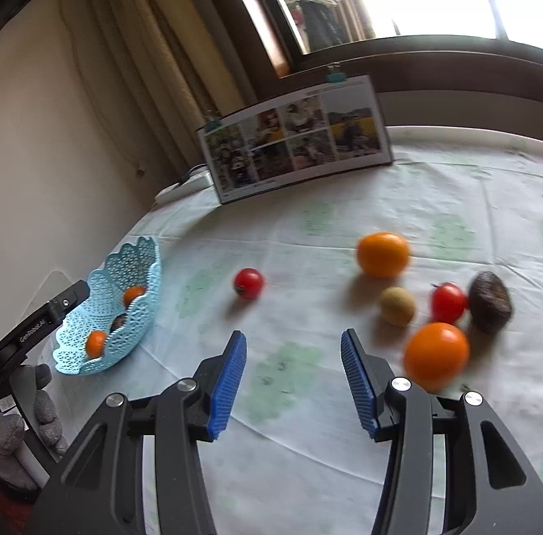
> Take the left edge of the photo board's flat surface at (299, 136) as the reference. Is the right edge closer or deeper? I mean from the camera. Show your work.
Normal (right, down, forward): (-0.29, 0.47, -0.84)
Result: closer
